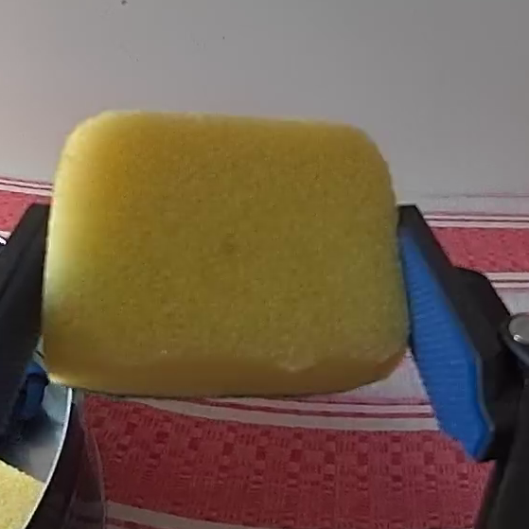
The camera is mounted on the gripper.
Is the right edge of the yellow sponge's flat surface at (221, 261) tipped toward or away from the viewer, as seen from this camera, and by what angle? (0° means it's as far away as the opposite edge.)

6° away from the viewer

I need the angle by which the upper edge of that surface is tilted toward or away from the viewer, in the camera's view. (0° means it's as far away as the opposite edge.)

15° away from the viewer

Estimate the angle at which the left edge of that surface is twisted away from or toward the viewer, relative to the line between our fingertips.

5° toward the viewer

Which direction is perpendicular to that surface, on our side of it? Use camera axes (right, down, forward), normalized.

x=0.16, y=-0.25, z=-0.96

